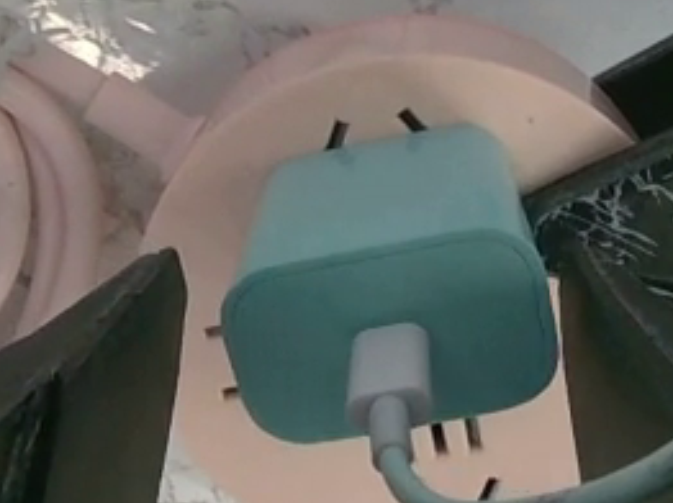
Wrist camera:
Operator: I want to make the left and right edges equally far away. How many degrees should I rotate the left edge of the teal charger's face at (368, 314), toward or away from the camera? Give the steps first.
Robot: Normal (right, down, forward): (-0.06, 0.32, -0.95)
Result: Turn it toward the camera by 2 degrees.
